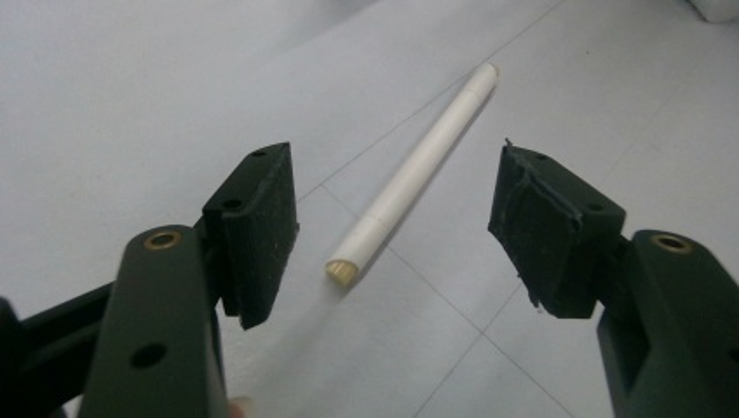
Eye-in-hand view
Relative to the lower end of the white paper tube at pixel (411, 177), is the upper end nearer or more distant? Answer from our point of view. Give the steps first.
Ends: upper (494, 66); lower (335, 279)
Axis, lower to upper (right, down, forward): x=0.55, y=-0.71, z=0.45
Result: More distant.

